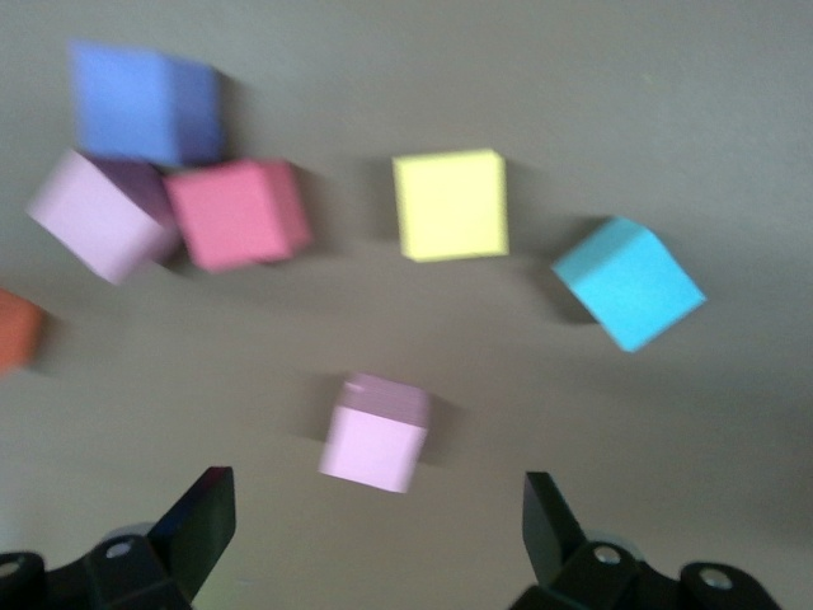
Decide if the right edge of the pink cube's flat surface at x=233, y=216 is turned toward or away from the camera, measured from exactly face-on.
toward
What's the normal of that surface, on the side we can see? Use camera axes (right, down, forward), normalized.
x=-0.08, y=0.30, z=-0.95
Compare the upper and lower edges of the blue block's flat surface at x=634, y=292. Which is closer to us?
the upper edge
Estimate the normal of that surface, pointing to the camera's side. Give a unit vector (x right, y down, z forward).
x=-0.11, y=0.28, z=-0.95
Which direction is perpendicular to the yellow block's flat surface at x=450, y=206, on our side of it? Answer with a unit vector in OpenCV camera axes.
x=-0.08, y=0.32, z=-0.94
